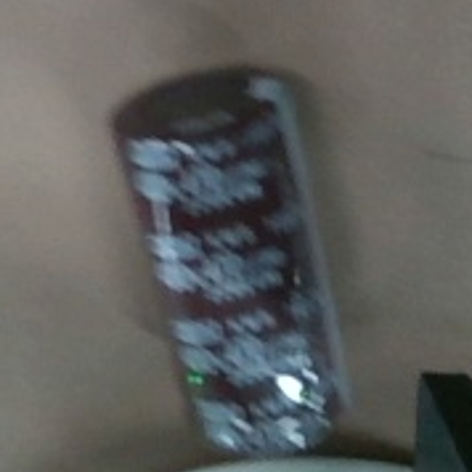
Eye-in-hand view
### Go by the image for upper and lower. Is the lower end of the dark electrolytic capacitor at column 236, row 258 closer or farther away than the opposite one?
farther away

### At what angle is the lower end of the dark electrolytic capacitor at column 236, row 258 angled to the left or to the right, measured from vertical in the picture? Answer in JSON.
{"direction": "right", "degrees": 11}

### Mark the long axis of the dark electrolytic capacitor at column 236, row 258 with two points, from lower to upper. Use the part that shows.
column 276, row 456 and column 200, row 73

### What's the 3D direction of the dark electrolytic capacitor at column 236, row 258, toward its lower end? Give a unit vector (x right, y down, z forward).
[0.17, 0.87, 0.46]

